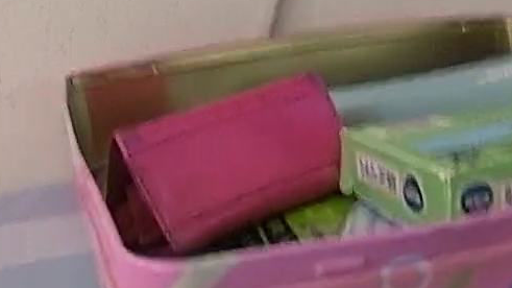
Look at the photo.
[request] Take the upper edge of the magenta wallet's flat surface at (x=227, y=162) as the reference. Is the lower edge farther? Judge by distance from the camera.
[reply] no
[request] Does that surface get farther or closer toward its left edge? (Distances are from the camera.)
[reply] closer
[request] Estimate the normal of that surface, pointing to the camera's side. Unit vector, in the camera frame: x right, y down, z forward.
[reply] [0.33, -0.43, -0.84]
